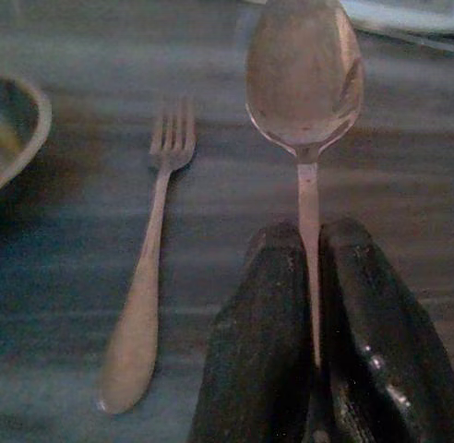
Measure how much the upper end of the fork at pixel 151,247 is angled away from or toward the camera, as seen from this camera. Away from the camera by 47 degrees
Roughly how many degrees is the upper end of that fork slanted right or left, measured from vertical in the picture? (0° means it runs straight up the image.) Right by 11 degrees
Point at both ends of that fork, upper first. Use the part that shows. 181,98 and 118,414
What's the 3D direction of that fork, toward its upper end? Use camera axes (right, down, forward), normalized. [0.01, -0.72, 0.70]
